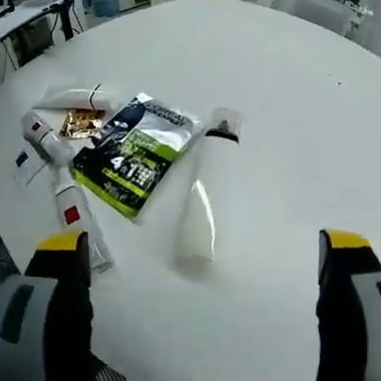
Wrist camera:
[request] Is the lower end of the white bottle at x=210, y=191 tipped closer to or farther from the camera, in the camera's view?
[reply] closer to the camera
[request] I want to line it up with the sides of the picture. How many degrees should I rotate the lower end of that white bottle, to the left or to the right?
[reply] turn it to the right by 13°
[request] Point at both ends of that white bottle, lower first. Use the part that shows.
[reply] x=190, y=273 and x=228, y=109
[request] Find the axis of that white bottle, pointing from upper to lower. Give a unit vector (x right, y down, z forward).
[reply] x=-0.25, y=0.87, z=-0.43
